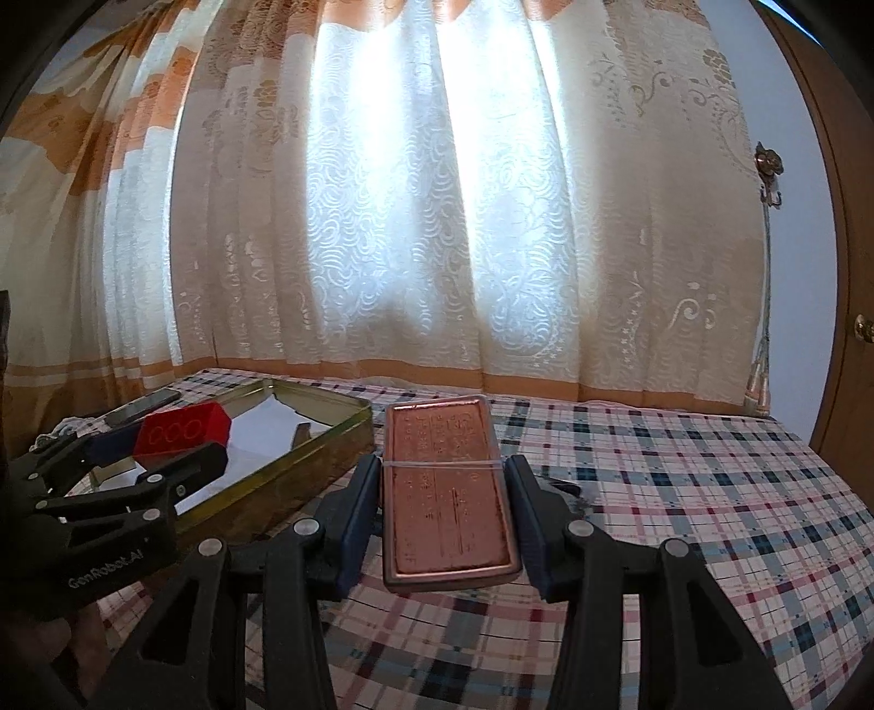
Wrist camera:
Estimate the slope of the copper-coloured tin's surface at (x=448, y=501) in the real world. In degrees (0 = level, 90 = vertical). 28°
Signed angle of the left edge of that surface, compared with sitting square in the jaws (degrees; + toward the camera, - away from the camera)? -3
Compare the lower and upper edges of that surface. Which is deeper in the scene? upper
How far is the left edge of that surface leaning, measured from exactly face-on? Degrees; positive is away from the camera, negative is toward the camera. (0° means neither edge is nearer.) 2
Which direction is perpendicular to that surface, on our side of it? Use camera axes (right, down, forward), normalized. (-0.06, -0.74, -0.67)
